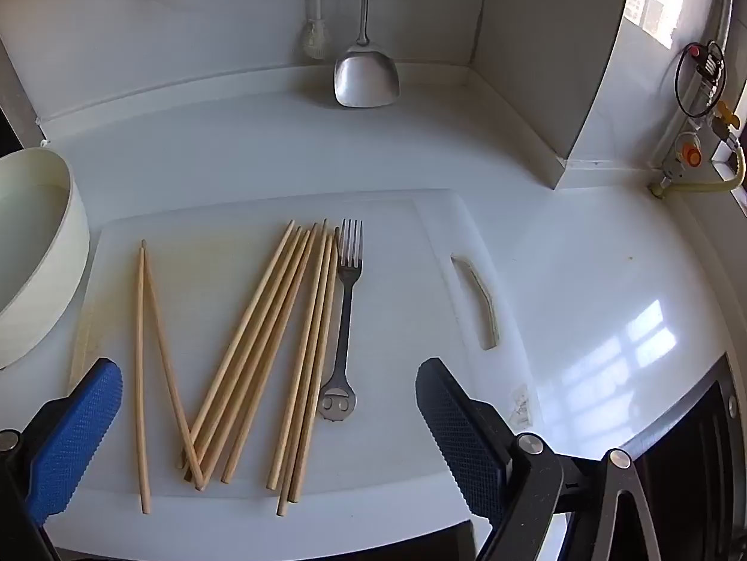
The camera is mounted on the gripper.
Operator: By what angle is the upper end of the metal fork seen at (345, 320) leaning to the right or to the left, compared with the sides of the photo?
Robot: right by 6 deg
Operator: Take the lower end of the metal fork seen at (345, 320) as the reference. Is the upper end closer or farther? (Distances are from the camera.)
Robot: farther
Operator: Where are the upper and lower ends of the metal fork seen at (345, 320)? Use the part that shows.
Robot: (353, 220) and (333, 420)
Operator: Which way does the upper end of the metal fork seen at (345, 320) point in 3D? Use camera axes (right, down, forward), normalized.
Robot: (0.03, -0.84, 0.54)
